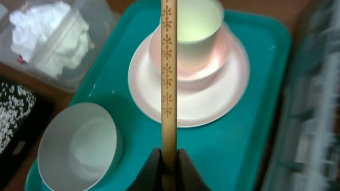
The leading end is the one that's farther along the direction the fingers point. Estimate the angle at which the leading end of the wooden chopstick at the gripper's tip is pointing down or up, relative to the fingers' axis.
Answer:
66 deg up
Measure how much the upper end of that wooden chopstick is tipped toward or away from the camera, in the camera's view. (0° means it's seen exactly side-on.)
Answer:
1 deg toward
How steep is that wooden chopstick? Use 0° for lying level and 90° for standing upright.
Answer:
21 deg
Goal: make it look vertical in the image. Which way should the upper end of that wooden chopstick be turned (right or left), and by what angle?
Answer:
0 deg
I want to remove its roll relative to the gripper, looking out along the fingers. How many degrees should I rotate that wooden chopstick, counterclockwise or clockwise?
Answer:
0 deg
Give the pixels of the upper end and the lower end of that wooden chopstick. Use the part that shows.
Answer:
column 169, row 0 and column 169, row 190
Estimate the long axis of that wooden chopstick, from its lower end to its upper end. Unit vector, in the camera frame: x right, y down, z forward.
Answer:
x=0.00, y=-1.00, z=-0.01
